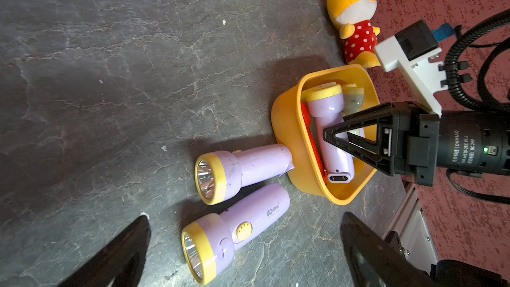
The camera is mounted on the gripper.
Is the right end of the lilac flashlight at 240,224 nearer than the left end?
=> No
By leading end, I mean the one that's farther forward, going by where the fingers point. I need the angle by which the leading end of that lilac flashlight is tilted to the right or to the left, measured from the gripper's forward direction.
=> Right by 47°
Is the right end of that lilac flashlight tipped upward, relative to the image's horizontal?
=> Yes
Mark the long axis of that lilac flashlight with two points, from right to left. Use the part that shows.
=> 286,190 and 187,263
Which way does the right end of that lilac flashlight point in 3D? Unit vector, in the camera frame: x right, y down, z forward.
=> [0.69, -0.25, 0.68]
